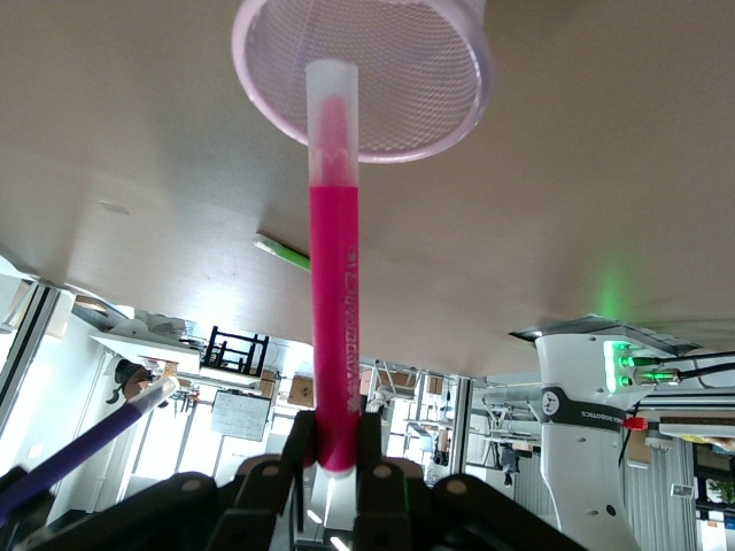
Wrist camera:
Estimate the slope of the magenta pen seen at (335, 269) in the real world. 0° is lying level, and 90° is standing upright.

60 degrees.

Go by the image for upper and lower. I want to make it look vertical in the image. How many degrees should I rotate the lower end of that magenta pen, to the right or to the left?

Turn it left by 2 degrees.

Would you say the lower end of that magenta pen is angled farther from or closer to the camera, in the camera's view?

Farther.

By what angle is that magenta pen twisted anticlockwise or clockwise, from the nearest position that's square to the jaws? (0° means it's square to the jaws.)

0 degrees.

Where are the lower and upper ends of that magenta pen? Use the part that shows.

(341, 476) and (330, 60)

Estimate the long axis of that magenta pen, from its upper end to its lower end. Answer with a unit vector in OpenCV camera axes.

(0.02, 0.99, 0.15)

